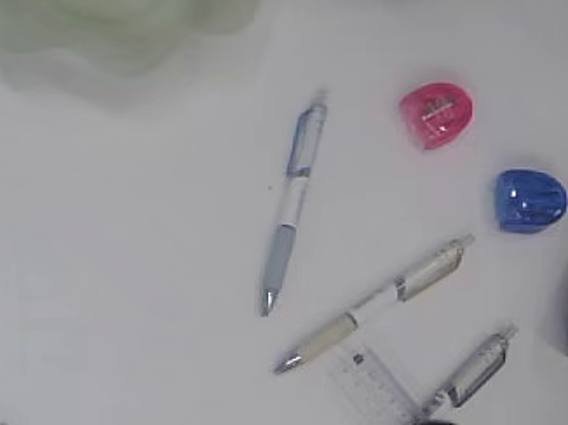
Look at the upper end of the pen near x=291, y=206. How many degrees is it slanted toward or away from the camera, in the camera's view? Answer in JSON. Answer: {"direction": "away", "degrees": 23}
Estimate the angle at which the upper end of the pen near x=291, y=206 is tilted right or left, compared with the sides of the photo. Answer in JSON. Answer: {"direction": "right", "degrees": 13}
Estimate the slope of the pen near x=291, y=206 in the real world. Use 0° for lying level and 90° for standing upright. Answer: 1°
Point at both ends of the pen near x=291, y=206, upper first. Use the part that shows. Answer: x=318, y=92 and x=264, y=316
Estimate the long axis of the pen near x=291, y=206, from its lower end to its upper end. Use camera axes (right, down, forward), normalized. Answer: x=0.21, y=-0.90, z=0.37
